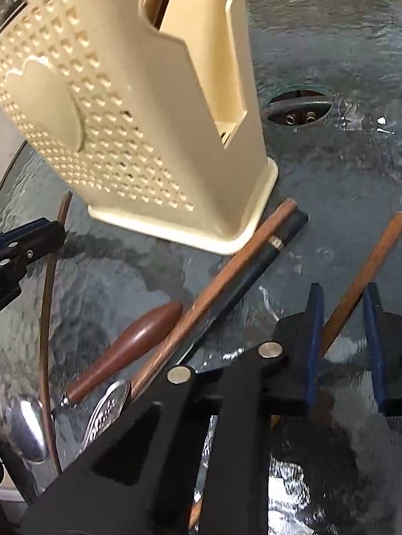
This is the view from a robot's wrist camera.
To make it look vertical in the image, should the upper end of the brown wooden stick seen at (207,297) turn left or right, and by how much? Turn it 40 deg left.
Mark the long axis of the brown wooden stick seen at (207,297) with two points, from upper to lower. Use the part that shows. (293,199) and (129,396)
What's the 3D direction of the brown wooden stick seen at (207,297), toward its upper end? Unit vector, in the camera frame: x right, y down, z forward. [0.67, -0.74, 0.02]
